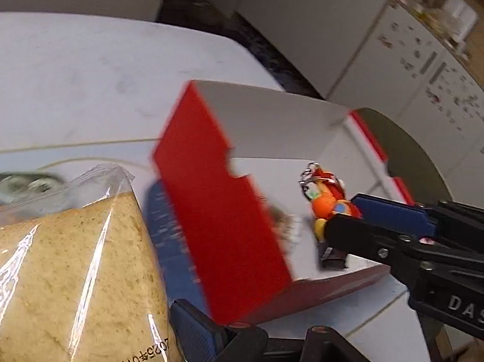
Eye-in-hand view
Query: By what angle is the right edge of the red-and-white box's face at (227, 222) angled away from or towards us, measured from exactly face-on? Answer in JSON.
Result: {"direction": "towards", "degrees": 52}
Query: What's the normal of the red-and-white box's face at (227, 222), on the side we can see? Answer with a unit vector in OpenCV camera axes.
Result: (-0.76, 0.02, -0.65)
